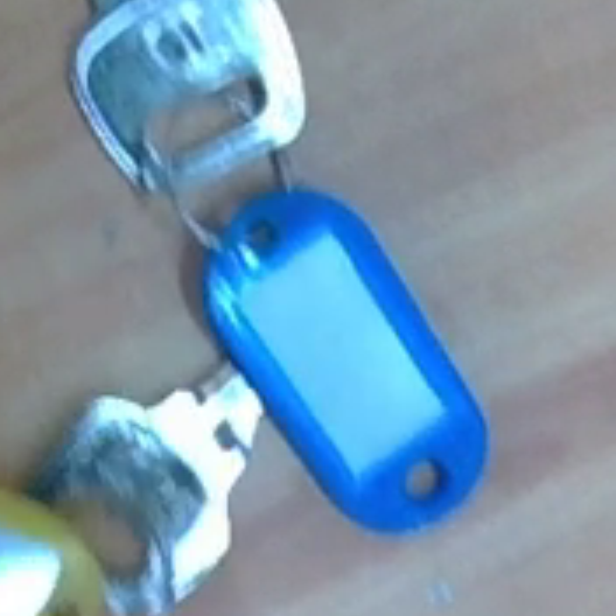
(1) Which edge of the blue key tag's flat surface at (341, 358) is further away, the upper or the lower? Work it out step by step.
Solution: Normal (right, down, forward): (0.26, 0.21, -0.94)
Result: The lower edge.
